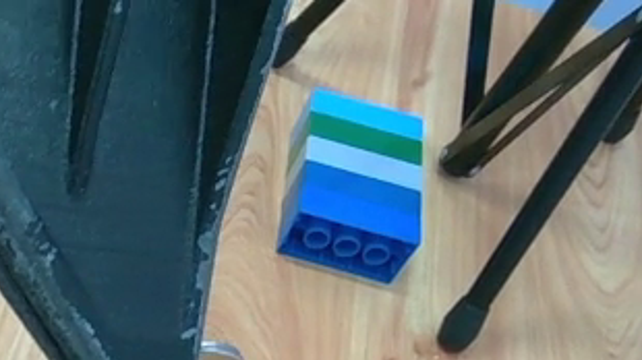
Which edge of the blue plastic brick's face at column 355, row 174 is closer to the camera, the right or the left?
Left

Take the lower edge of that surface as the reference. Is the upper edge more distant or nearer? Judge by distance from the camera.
More distant

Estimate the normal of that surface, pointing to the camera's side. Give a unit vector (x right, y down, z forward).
[0.36, -0.69, -0.63]

